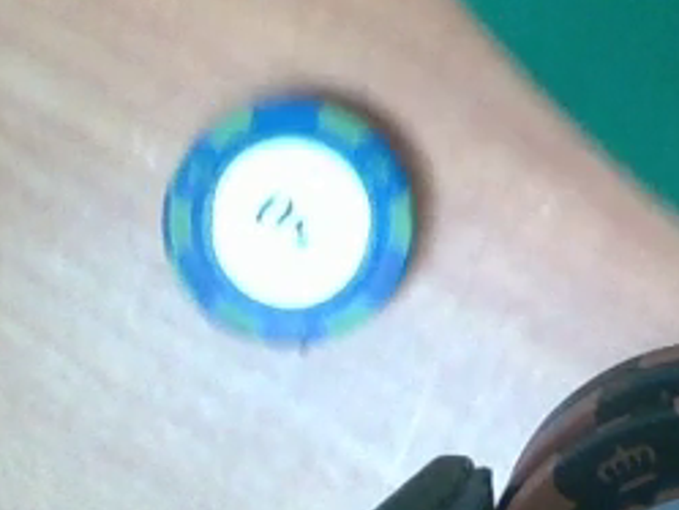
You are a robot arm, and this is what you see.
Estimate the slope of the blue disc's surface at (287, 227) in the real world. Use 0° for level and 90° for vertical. 1 degree.
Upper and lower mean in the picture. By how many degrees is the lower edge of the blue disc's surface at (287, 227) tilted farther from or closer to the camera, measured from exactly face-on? Farther from the camera by 8 degrees.
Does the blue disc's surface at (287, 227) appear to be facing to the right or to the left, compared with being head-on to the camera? To the left.
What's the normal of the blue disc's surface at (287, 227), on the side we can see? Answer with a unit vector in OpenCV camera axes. (-0.34, 0.15, -0.93)
